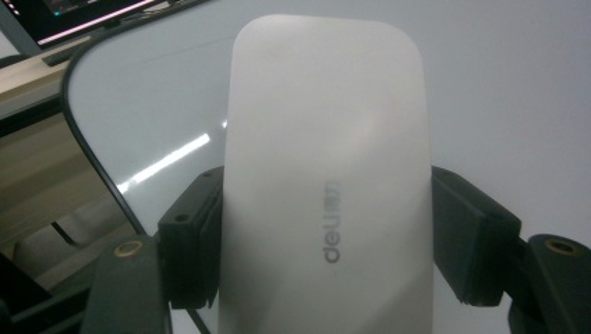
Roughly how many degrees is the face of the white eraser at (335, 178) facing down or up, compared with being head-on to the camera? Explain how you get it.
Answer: Normal (right, down, forward): [0.06, -0.14, -0.99]
Result: 6 degrees up
